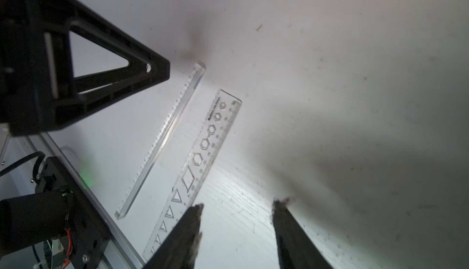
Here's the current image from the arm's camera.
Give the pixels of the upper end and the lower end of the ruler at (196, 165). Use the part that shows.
(232, 95) and (147, 261)

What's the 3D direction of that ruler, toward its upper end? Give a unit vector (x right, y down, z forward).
x=0.49, y=-0.86, z=-0.16

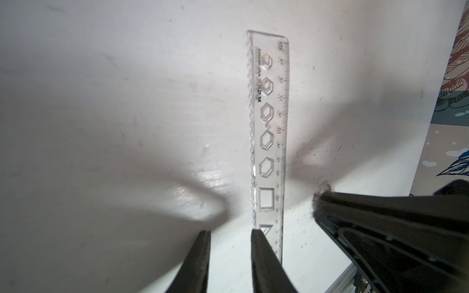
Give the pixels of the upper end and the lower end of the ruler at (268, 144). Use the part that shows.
(268, 28) and (268, 260)

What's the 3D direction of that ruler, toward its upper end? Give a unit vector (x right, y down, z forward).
x=-0.06, y=-0.94, z=-0.33

